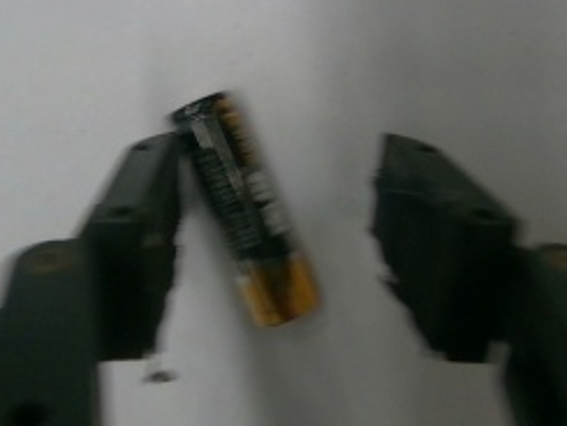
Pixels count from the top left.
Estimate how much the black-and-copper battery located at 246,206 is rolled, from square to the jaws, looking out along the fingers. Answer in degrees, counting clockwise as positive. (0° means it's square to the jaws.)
-24
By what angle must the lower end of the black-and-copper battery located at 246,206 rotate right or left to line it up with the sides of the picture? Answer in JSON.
{"turn": "left", "degrees": 23}
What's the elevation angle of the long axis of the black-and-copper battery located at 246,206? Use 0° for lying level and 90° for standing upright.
3 deg
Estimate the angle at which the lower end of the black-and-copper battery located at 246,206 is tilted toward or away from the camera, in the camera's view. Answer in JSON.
{"direction": "away", "degrees": 5}
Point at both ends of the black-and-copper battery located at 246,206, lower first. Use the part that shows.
293,318 and 202,98
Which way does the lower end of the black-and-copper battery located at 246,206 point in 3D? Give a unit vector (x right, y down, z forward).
x=0.38, y=0.92, z=0.13
